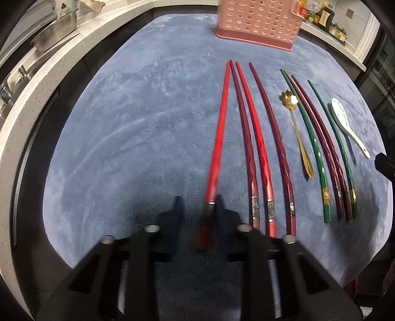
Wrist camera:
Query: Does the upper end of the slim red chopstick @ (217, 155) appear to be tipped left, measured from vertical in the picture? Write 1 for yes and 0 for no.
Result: 0
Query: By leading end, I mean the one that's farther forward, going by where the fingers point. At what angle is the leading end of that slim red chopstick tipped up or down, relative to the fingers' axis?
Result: Up by 53 deg
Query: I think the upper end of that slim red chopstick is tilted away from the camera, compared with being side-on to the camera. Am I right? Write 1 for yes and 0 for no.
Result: 1
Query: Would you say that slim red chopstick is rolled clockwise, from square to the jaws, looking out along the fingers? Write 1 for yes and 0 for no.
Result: 1
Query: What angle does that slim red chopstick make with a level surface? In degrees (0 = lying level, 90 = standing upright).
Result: 0 deg
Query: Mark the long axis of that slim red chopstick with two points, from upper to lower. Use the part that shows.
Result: (228, 60) and (200, 250)
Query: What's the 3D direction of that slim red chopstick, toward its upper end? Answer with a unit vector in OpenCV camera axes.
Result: x=0.18, y=-0.91, z=0.36
